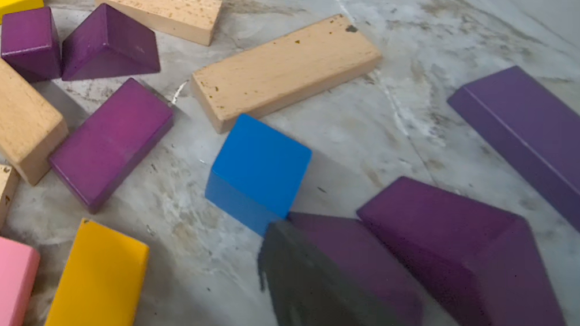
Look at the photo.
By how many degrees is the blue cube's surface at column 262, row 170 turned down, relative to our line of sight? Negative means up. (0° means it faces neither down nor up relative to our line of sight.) -21
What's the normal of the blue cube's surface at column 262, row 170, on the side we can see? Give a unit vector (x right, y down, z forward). [0.30, -0.36, -0.88]
